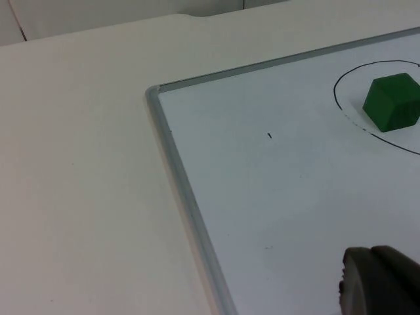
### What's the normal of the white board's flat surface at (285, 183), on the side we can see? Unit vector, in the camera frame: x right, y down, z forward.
x=-0.03, y=-0.67, z=-0.74

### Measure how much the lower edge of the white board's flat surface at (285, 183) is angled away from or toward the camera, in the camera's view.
38° toward the camera

